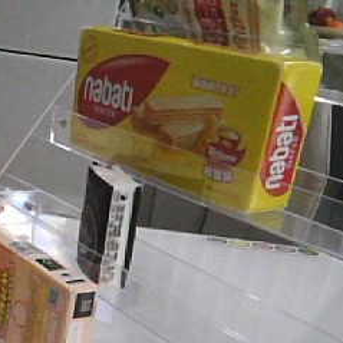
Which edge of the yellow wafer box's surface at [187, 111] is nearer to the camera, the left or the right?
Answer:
right
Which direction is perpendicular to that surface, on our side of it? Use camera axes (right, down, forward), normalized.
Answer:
[-0.71, 0.05, -0.70]
